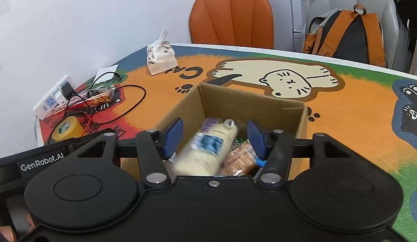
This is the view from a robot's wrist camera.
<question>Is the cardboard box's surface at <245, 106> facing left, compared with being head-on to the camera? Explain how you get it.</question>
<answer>Normal (right, down, forward): (-0.53, 0.61, -0.59)
Result: yes</answer>
